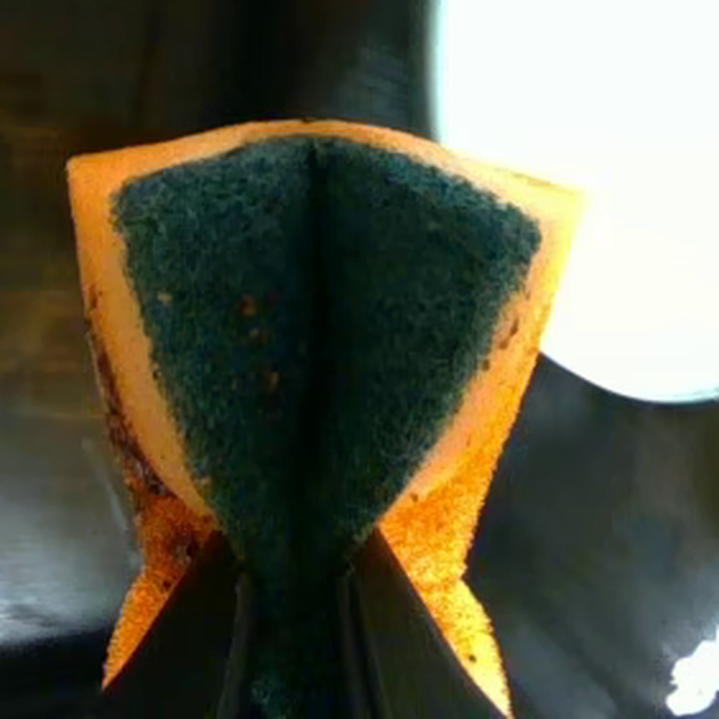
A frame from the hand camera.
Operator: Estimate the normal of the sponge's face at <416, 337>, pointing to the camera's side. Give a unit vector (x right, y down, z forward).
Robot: [0.13, -0.12, -0.98]
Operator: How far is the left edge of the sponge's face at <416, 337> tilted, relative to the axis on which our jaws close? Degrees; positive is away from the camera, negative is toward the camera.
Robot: -3
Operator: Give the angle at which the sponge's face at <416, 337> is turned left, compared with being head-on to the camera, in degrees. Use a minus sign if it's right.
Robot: -12
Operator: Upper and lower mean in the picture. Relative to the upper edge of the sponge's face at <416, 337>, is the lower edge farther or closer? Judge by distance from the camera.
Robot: closer
